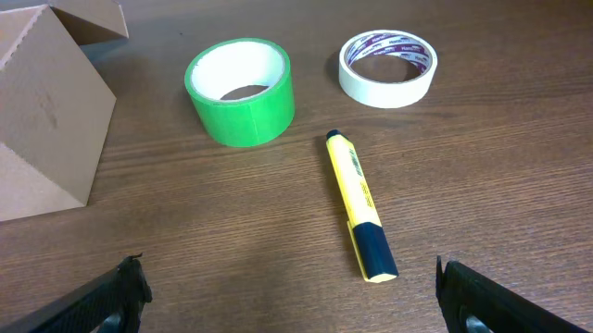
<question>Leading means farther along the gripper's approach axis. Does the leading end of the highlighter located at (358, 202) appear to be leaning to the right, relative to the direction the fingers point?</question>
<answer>No</answer>
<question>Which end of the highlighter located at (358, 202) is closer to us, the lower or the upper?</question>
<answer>Lower</answer>
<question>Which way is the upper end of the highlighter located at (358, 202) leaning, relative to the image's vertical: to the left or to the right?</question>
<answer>Left</answer>
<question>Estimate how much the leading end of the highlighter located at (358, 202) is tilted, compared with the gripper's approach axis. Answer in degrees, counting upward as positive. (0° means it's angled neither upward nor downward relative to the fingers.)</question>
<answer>28</answer>
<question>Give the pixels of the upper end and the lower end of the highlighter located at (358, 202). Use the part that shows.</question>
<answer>(335, 129) and (383, 281)</answer>
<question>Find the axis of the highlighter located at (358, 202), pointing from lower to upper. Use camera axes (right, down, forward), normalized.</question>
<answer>x=-0.15, y=-0.78, z=0.60</answer>
